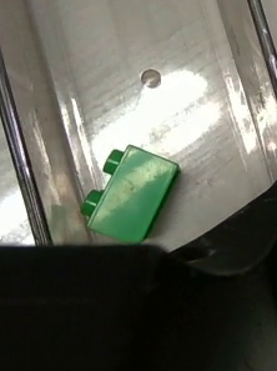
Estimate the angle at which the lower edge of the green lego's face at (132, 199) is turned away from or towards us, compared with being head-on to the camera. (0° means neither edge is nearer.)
1 degree away

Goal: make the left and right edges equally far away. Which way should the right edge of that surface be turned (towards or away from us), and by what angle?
Turn it 5 degrees away from us

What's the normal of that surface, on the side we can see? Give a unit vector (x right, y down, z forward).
(-0.07, 0.00, -1.00)

